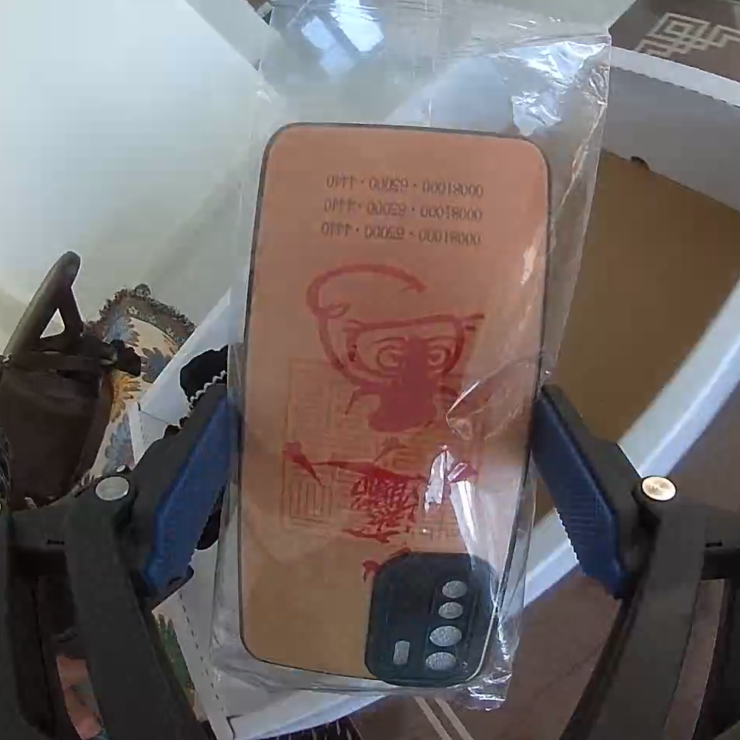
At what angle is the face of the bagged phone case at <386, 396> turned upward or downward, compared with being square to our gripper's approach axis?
Up by 24 deg.

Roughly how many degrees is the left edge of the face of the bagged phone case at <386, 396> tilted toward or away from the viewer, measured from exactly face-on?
Away by 4 deg.

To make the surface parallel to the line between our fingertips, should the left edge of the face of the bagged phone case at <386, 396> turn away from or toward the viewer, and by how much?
Turn it toward the viewer by 4 deg.

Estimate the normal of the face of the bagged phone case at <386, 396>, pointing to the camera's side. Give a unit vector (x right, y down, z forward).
x=-0.10, y=0.06, z=-0.99

